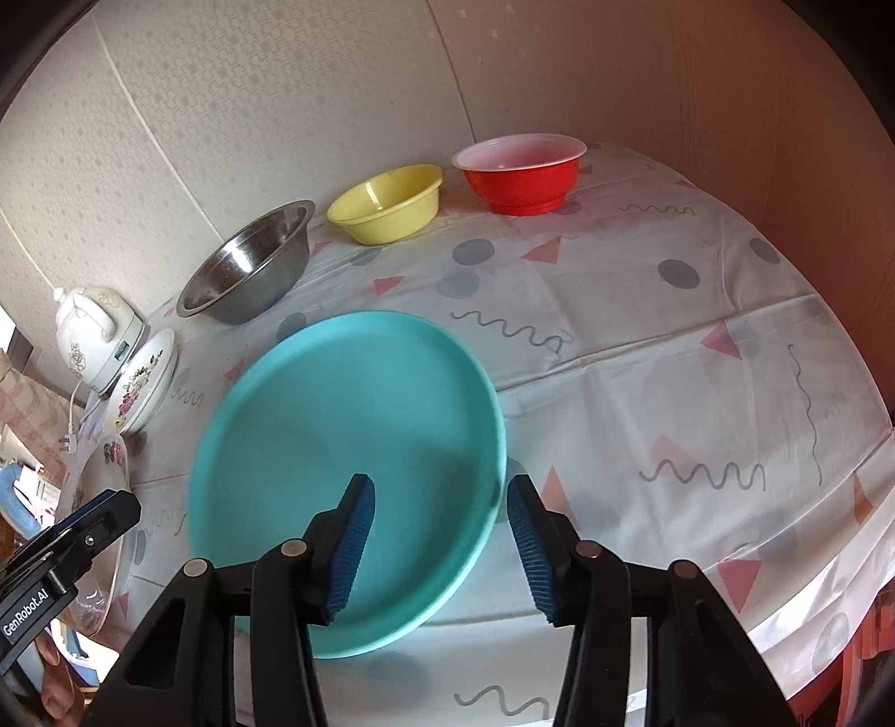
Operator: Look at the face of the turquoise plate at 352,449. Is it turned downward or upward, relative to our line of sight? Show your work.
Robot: Normal (right, down, forward): (-0.26, -0.59, -0.77)
Result: Up.
